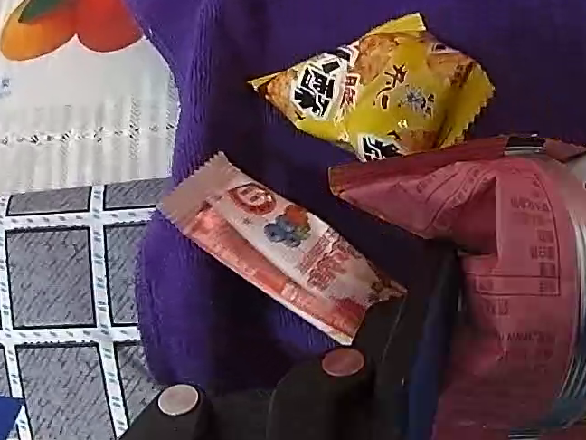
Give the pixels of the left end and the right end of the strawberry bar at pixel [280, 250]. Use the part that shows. [180, 172] and [385, 321]
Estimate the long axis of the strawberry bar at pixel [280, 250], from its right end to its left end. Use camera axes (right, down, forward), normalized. x=-0.82, y=-0.58, z=0.04
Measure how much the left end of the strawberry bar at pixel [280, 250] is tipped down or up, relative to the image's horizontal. up by 36 degrees
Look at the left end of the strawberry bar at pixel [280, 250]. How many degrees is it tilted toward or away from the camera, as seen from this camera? away by 2 degrees
